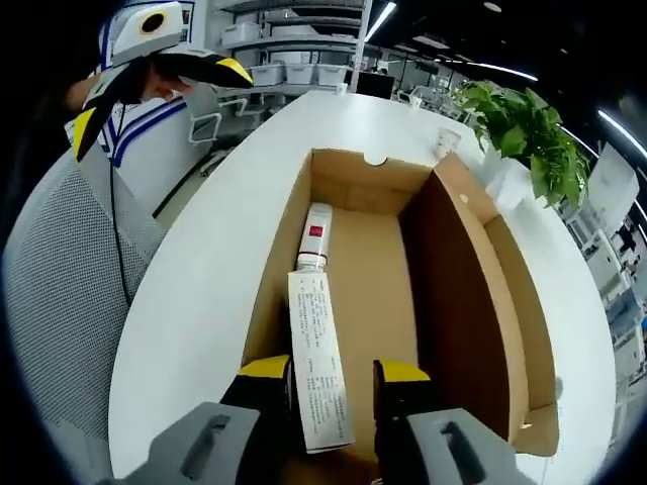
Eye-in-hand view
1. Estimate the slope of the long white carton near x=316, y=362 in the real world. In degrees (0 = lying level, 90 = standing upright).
7°
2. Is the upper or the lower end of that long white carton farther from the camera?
upper
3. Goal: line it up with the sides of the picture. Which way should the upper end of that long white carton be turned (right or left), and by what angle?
turn it right by 8°
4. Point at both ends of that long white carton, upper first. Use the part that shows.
x=306, y=270 and x=331, y=451
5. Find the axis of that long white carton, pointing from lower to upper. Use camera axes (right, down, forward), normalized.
(-0.12, -0.65, 0.75)
